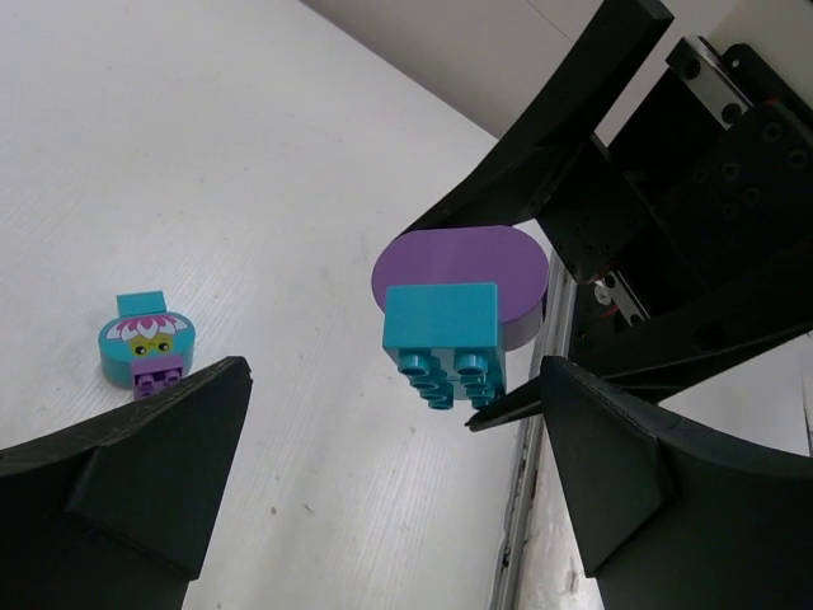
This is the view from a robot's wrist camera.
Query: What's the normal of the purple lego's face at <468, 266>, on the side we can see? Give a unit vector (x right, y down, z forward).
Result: [-0.21, -0.40, -0.89]
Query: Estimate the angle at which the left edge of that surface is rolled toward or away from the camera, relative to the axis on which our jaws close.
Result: 11° away.
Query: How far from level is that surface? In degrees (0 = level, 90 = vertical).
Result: 39°.
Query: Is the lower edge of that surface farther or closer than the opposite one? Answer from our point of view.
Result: Closer.
